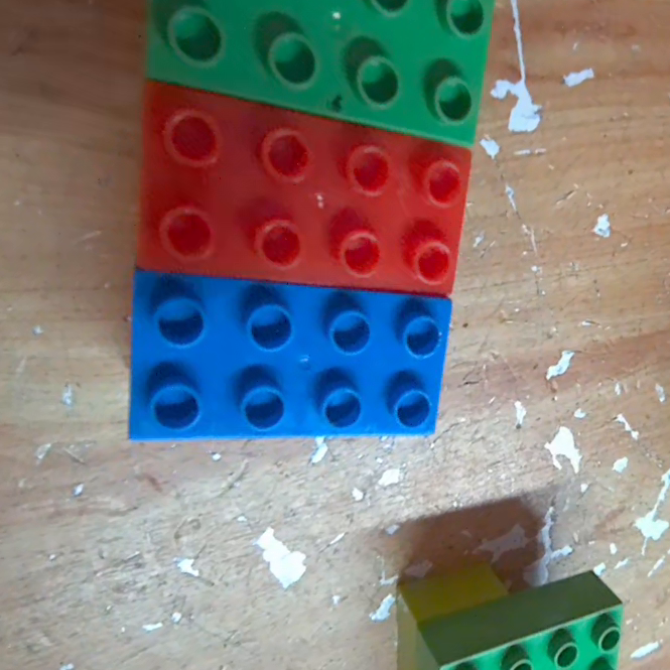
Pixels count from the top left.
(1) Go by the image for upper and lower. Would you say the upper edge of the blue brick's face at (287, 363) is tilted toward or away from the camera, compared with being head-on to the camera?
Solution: Toward the camera
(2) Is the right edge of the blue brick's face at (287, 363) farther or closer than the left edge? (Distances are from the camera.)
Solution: Farther
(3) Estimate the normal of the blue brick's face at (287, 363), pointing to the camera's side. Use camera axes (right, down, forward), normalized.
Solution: [0.21, 0.24, -0.95]
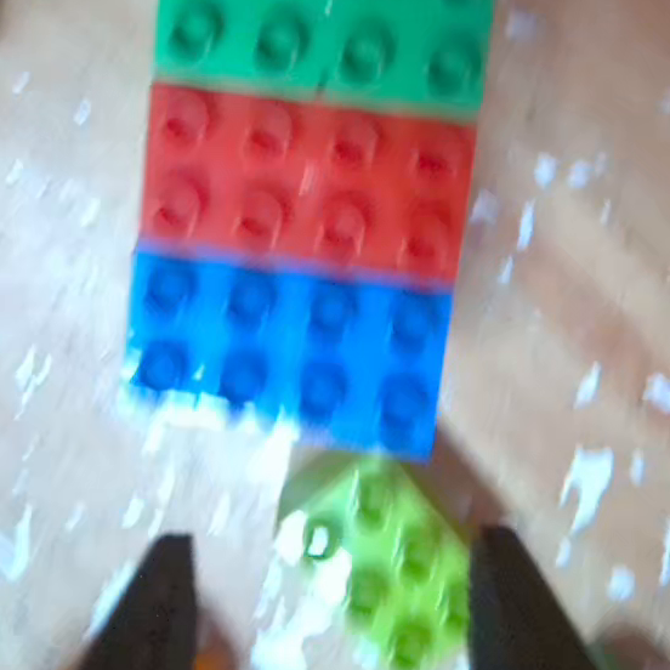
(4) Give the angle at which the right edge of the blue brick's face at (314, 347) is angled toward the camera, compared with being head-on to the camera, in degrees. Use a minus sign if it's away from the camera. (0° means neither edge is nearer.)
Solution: 1
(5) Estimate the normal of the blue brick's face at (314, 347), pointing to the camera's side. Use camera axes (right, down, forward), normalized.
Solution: [0.00, 0.32, -0.95]
